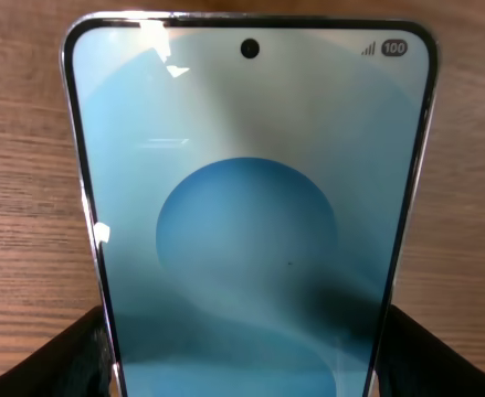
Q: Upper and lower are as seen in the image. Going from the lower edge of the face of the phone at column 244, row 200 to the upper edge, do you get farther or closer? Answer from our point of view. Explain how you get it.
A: Normal (right, down, forward): (-0.01, 0.36, -0.93)
Result: closer
